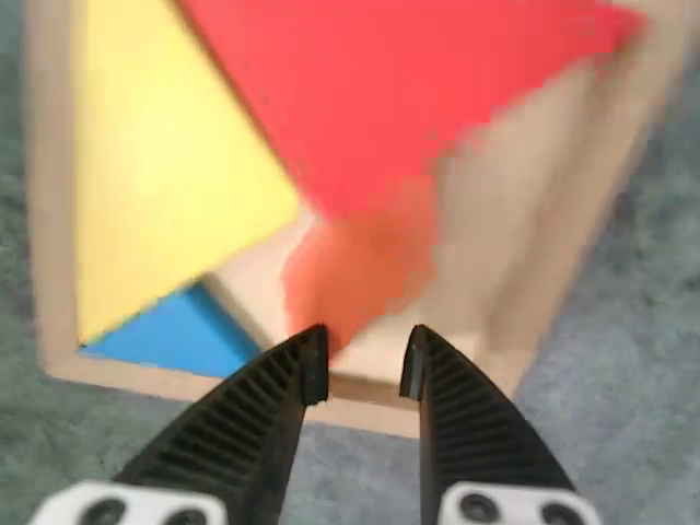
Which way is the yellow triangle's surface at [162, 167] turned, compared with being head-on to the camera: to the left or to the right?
Left.
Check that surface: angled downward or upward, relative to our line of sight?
Down.
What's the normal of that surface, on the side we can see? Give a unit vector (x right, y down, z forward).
(-0.11, 0.40, -0.91)
